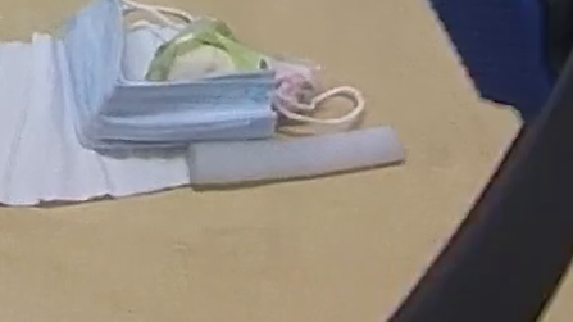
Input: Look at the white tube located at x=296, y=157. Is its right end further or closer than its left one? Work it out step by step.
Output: Ends: right x=404, y=142; left x=187, y=165
Axis, left to right (right, down, forward): x=0.93, y=-0.05, z=0.36
Result: further
